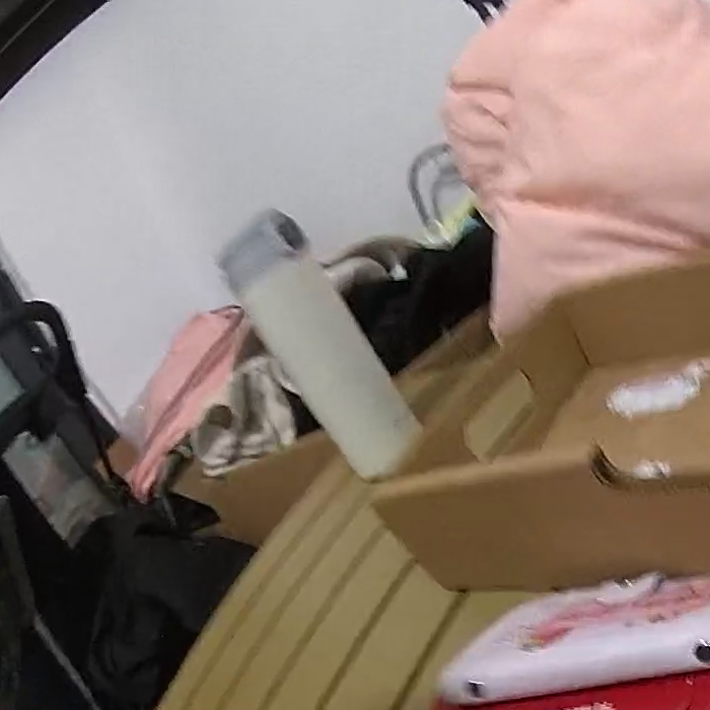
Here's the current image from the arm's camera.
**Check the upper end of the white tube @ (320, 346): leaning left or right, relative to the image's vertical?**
left

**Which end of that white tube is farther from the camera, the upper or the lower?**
the lower end

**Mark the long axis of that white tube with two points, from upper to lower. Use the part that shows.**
(243, 228) and (402, 464)

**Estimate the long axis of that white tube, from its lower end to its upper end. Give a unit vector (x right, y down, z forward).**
[-0.56, -0.81, -0.19]

